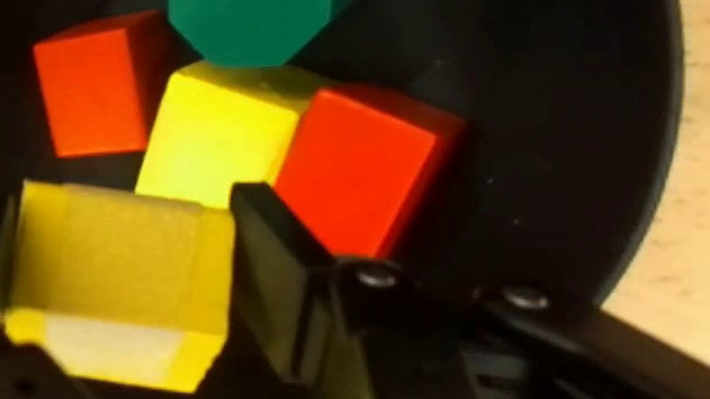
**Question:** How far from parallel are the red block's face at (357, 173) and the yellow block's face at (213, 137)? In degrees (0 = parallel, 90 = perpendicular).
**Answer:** 8 deg

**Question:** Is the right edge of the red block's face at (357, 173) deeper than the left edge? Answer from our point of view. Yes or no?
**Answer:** no

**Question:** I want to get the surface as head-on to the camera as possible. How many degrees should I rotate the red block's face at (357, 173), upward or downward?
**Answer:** turn it up by 15 deg

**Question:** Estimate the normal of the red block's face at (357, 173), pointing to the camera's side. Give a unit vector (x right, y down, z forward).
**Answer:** x=-0.26, y=0.28, z=-0.92

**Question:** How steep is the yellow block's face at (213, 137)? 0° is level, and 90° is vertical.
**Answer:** 3 deg

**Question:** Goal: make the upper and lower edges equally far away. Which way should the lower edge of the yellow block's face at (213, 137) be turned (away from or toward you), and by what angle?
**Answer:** turn it toward me by 20 deg

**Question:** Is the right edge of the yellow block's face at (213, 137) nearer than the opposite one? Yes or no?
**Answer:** yes

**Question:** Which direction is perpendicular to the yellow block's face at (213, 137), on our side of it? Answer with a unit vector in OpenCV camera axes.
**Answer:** x=-0.17, y=0.38, z=-0.91

